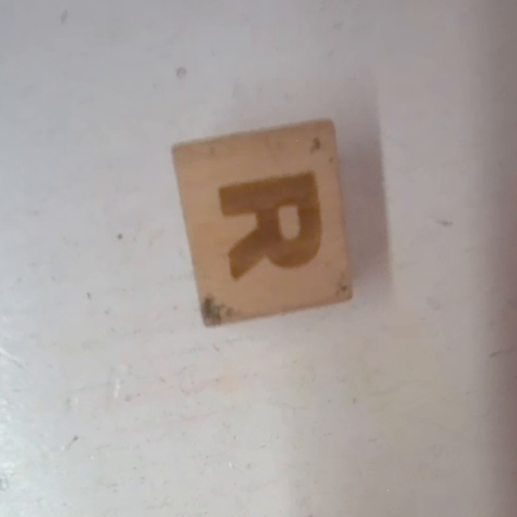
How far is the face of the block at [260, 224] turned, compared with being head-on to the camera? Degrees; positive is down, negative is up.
-10
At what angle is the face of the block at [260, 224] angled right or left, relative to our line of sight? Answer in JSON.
{"direction": "right", "degrees": 5}
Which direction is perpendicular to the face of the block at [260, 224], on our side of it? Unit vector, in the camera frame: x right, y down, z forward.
x=0.09, y=-0.13, z=-0.99
